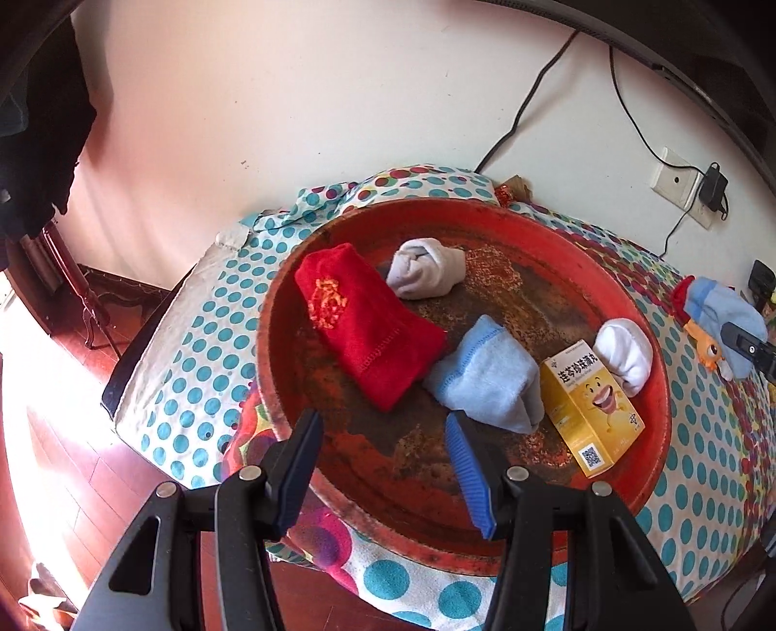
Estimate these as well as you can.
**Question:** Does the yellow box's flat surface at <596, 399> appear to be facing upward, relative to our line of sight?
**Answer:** yes

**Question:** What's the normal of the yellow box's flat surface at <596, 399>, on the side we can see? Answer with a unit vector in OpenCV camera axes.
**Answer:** x=0.05, y=-0.68, z=-0.73

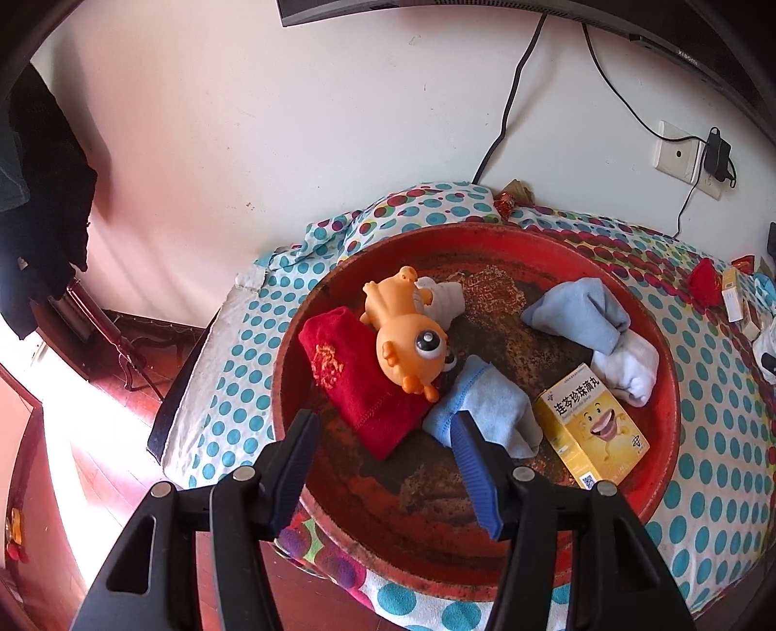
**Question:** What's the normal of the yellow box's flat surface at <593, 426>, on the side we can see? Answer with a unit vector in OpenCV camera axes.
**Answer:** x=-0.13, y=-0.68, z=-0.72

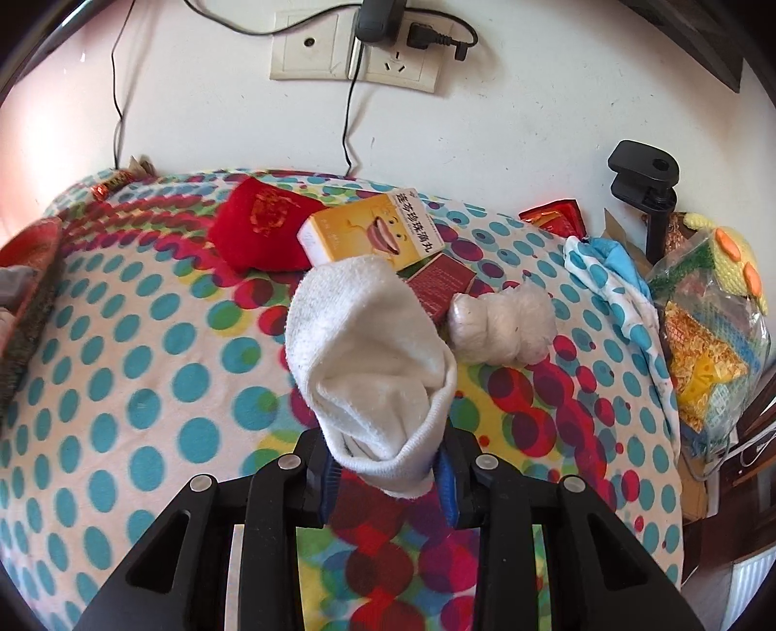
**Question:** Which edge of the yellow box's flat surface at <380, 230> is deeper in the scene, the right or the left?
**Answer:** right

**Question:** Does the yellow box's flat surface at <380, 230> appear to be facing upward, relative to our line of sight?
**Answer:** yes

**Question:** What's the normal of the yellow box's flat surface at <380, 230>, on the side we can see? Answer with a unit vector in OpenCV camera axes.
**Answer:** x=0.50, y=-0.17, z=-0.85

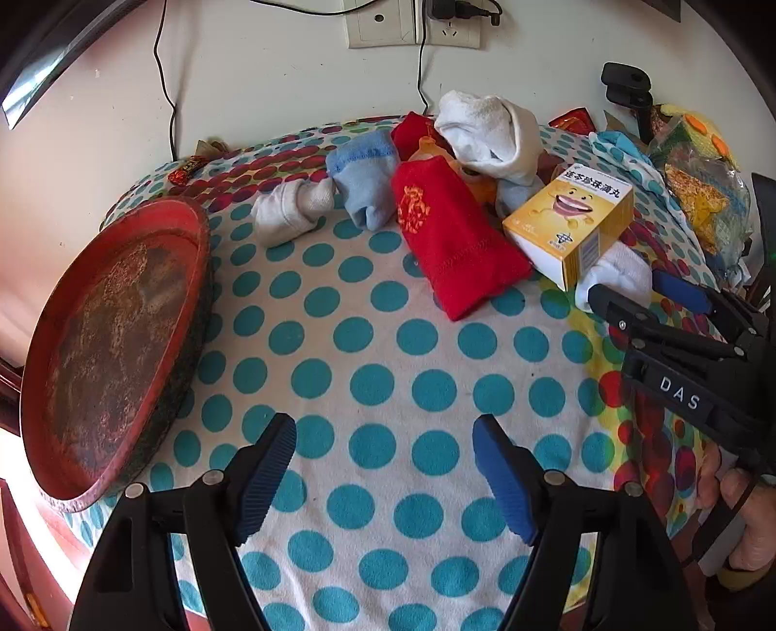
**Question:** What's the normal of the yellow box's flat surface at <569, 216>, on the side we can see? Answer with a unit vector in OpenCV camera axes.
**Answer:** x=-0.50, y=-0.51, z=-0.70

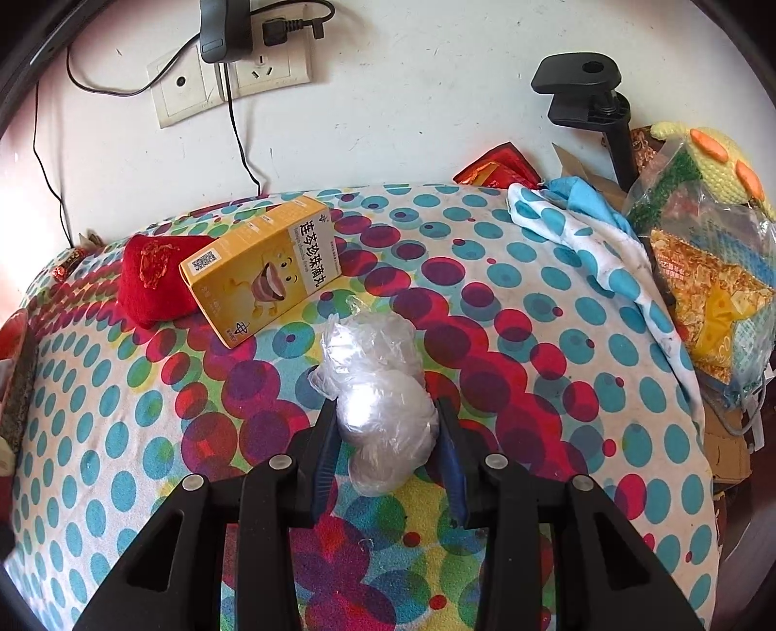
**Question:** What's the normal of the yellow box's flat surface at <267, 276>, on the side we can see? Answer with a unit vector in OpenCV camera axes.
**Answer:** x=0.70, y=0.50, z=-0.51

